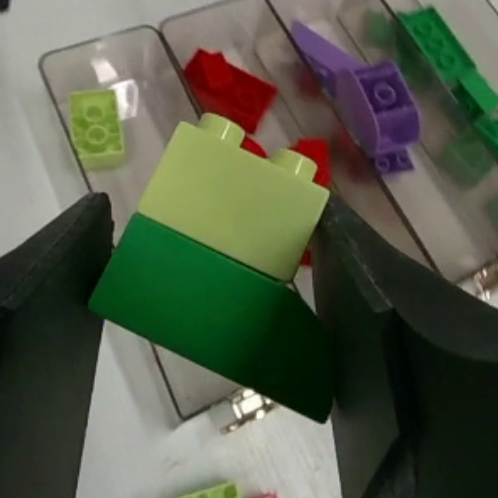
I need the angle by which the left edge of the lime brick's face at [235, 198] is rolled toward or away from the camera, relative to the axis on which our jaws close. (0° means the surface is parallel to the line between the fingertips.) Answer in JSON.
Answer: {"direction": "toward", "degrees": 5}
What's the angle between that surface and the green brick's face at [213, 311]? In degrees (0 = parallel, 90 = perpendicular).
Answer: 4°
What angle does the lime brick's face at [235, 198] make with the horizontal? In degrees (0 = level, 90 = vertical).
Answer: 15°
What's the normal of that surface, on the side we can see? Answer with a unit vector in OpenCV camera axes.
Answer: x=0.10, y=-0.06, z=-0.99
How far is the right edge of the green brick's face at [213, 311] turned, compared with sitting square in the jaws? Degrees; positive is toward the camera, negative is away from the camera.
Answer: -3
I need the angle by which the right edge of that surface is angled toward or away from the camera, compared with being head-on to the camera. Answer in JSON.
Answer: {"direction": "away", "degrees": 1}
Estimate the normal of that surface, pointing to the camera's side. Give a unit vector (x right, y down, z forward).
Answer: x=0.06, y=0.00, z=-1.00
